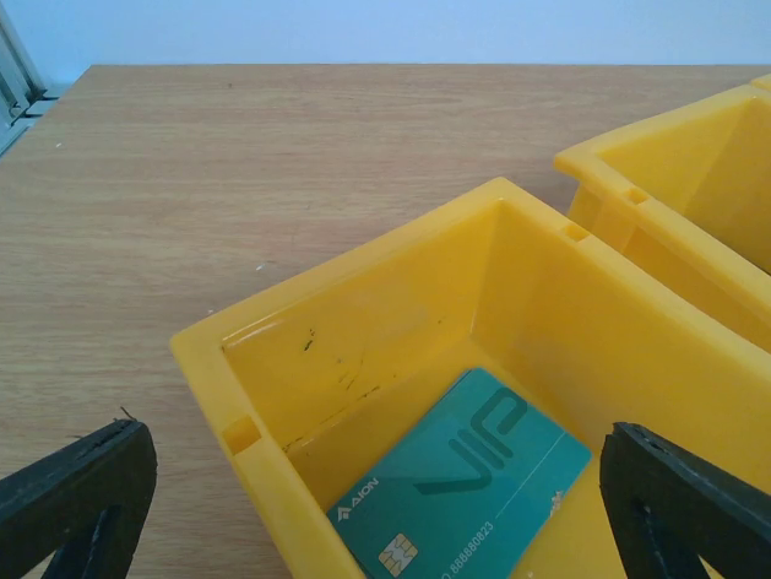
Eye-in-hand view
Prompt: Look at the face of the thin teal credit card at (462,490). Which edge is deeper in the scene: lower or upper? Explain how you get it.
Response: Normal (right, down, forward): [0.02, -0.67, -0.74]
Result: Upper

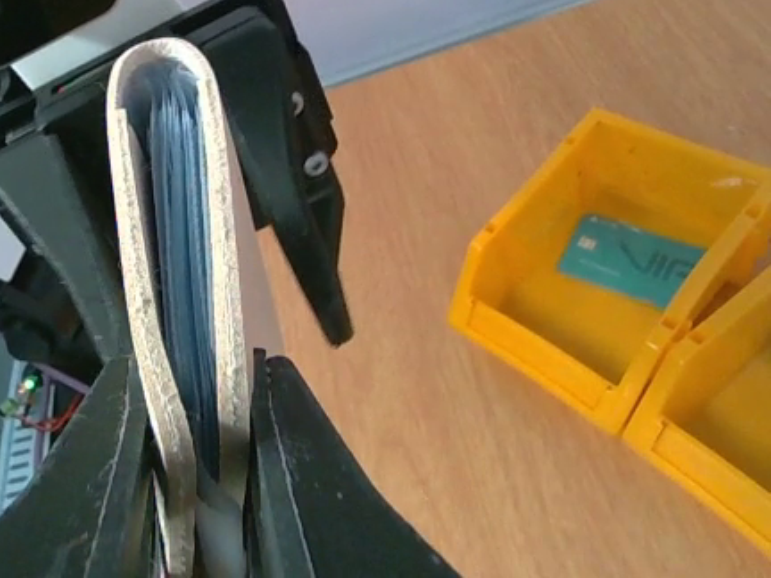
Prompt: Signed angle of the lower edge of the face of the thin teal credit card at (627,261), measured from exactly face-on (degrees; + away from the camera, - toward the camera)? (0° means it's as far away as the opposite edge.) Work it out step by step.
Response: Normal (right, down, forward): [-0.19, -0.49, -0.85]
Result: -32

